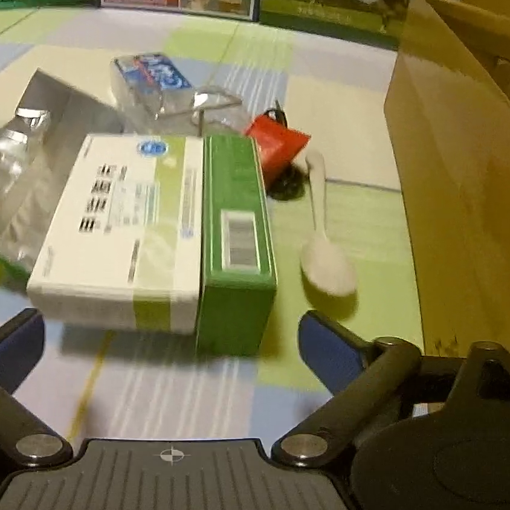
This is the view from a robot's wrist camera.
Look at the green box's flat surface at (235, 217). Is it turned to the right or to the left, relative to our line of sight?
right
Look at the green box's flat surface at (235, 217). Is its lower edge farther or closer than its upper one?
closer
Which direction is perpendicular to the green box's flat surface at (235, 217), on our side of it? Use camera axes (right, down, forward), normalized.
[0.14, -0.69, -0.71]
